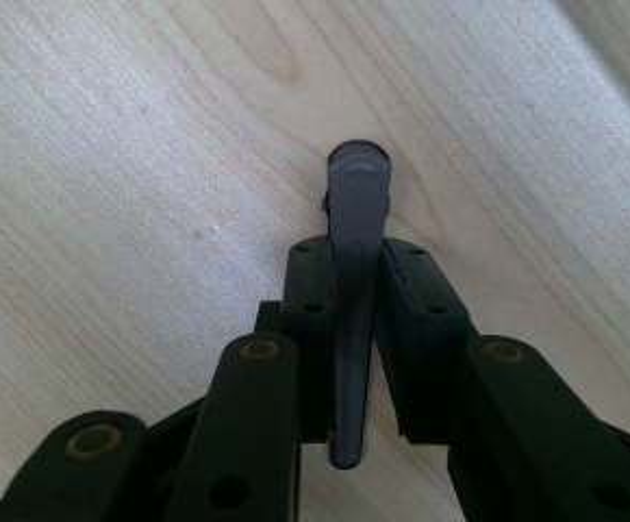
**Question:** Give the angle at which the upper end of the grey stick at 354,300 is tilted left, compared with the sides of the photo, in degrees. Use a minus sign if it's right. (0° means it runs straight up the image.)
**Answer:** -1

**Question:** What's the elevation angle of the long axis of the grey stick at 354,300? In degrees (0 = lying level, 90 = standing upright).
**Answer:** 3 degrees.

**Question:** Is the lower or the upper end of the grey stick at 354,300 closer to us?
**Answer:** The upper end.

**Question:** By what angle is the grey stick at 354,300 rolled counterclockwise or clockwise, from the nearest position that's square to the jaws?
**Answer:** 0 degrees.

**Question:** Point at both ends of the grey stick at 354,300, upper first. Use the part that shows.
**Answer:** 357,140 and 350,469

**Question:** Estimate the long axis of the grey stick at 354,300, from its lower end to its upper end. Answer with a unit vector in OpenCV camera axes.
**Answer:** x=0.00, y=-0.97, z=-0.26

